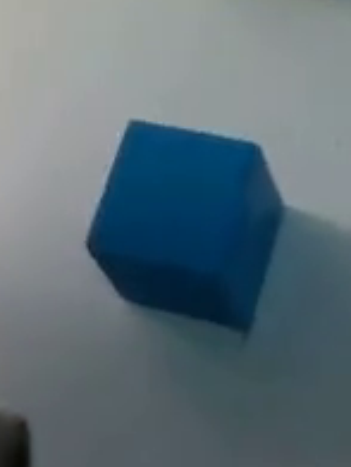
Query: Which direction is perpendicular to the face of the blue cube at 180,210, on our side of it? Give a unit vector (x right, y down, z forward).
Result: x=-0.22, y=-0.45, z=-0.86
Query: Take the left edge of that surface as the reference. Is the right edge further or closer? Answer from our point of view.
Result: Closer.
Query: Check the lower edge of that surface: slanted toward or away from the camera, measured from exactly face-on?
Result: Toward.
